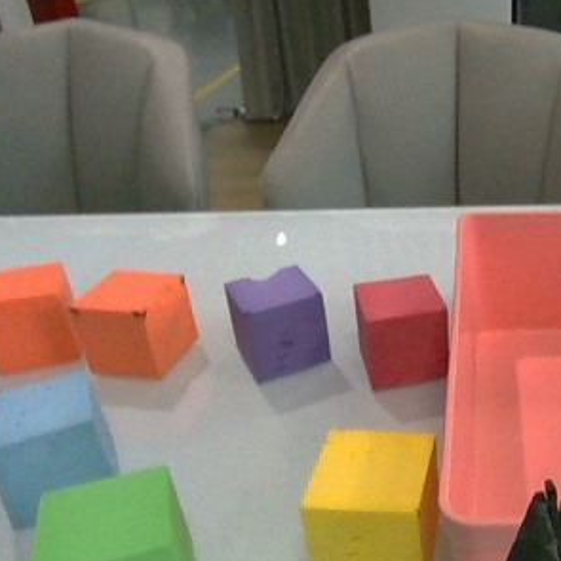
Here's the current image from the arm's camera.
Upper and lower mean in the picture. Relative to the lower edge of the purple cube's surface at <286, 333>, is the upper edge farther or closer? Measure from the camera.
Closer.

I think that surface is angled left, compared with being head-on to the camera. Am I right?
No.

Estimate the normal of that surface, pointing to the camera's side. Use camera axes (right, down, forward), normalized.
[0.29, 0.41, -0.86]

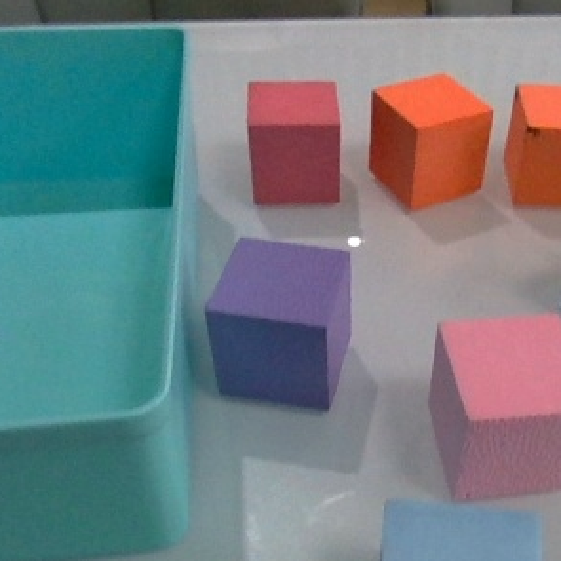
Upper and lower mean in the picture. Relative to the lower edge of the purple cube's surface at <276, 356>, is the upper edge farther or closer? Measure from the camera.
Closer.

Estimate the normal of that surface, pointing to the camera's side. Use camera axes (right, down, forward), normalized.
[-0.23, 0.64, -0.73]

